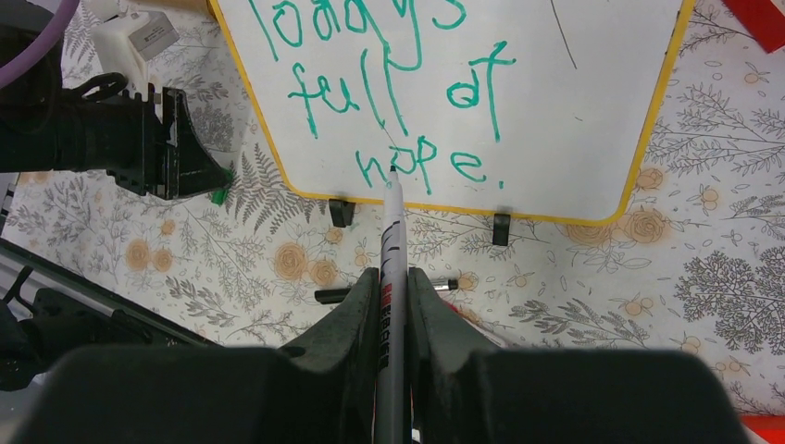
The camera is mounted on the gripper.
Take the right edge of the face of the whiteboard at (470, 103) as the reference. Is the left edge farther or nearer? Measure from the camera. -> farther
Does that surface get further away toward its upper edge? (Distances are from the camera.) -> no
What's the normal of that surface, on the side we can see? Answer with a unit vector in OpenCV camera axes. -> [-0.31, 0.68, -0.67]
